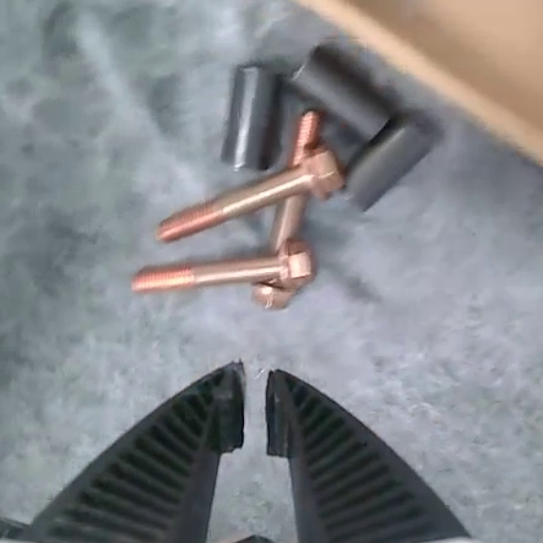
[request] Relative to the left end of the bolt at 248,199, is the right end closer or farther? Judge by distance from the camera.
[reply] Closer.
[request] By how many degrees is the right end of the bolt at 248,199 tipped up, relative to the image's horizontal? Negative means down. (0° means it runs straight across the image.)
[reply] 20
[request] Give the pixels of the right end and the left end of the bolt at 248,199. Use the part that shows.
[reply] 338,165 and 156,233
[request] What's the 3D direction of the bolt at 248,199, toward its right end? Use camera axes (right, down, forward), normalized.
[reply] (0.91, -0.30, -0.28)
